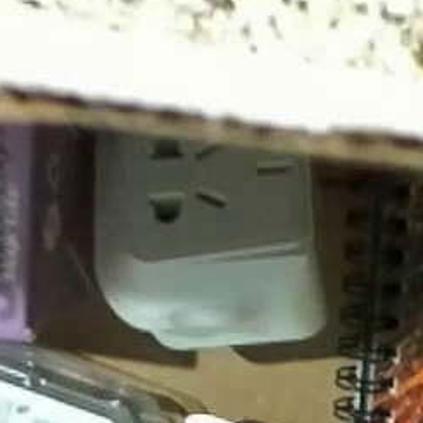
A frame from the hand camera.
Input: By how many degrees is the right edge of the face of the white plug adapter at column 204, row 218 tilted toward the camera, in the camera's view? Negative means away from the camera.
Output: 14
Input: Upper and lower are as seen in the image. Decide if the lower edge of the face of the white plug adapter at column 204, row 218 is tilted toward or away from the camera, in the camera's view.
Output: Toward.
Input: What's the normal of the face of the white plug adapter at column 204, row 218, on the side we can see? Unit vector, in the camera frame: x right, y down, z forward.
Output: [-0.20, -0.52, -0.83]
